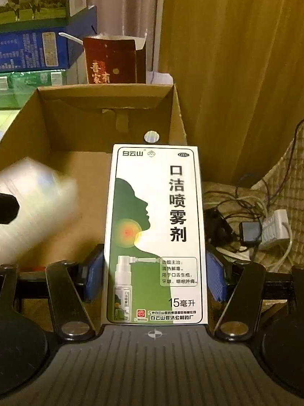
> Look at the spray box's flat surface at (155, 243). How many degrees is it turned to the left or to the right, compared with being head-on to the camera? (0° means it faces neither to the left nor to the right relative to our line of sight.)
Right by 3°.
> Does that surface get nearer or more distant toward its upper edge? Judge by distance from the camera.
More distant.
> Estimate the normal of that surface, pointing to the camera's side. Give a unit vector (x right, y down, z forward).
[0.04, -0.42, -0.91]
